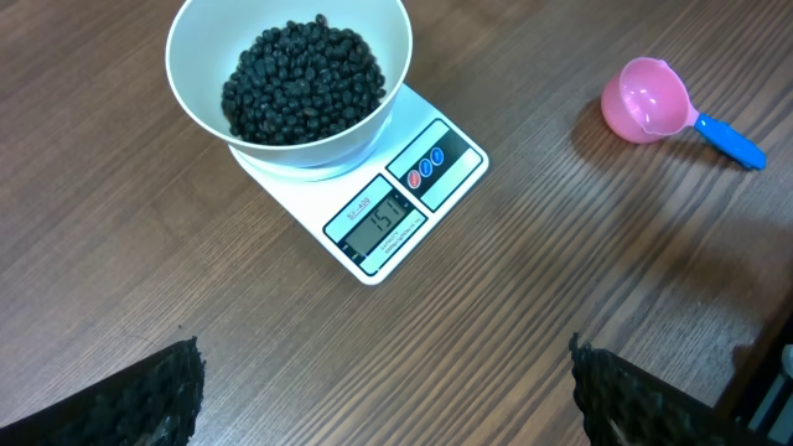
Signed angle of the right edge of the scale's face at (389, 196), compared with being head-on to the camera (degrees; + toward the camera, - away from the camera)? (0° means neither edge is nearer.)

-4

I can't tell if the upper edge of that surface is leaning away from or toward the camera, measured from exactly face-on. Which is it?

Away

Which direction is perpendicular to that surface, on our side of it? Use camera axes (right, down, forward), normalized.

(0.08, -0.24, -0.97)

